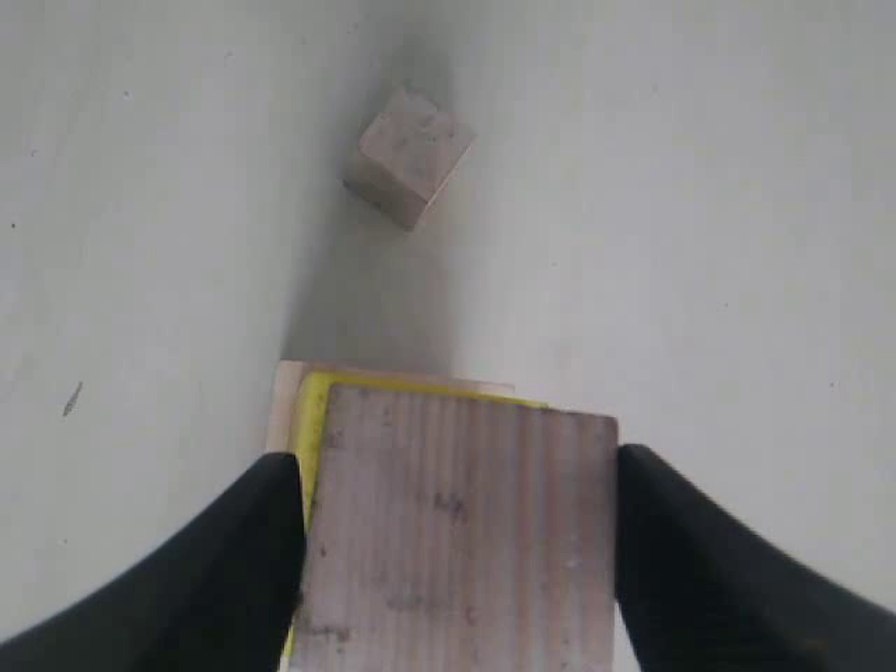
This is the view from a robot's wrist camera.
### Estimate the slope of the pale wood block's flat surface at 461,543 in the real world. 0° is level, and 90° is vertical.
10 deg

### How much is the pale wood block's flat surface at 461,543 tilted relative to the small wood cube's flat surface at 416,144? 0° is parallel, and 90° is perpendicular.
8 deg

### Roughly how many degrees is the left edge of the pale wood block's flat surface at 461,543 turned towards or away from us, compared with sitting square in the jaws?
3 deg towards

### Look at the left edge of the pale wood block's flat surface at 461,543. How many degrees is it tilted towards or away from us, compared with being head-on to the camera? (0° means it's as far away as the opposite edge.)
5 deg towards

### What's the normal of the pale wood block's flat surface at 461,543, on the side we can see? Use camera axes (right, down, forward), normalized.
x=0.07, y=-0.20, z=-0.98

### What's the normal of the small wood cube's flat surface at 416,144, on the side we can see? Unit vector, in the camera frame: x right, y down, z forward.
x=0.21, y=-0.15, z=-0.97

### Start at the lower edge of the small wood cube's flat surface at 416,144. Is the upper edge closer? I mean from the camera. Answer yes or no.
no

